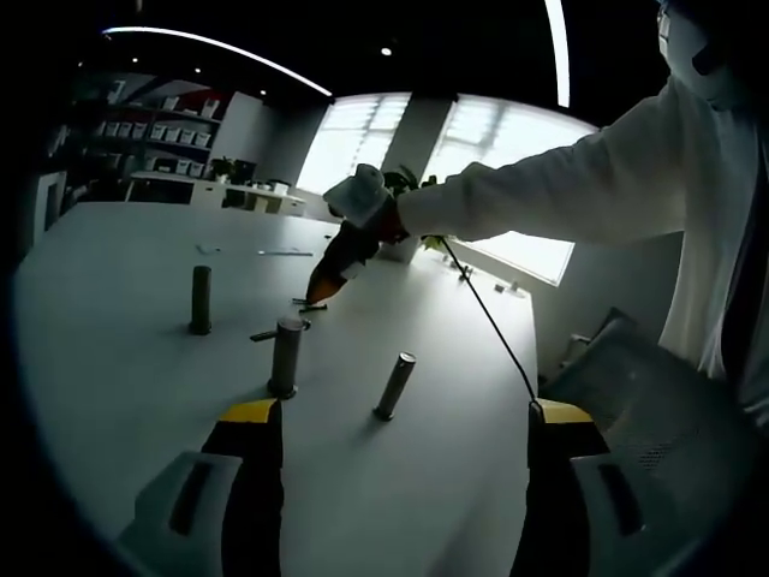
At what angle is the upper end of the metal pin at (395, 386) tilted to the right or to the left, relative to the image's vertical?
to the right by 24°

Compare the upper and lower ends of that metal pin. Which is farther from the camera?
the lower end

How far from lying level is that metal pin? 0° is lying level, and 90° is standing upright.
90°

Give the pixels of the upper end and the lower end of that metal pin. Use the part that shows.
(409, 353) and (380, 419)

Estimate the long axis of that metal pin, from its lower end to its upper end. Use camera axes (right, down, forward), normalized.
x=0.32, y=-0.91, z=-0.27

